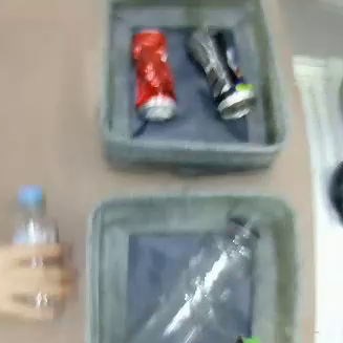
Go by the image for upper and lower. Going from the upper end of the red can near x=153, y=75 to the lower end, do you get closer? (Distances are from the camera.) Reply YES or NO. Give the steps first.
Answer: Ends: lower x=157, y=121; upper x=148, y=29
Axis, upper to lower (right, down, forward): [0.07, 0.96, -0.29]
Result: YES
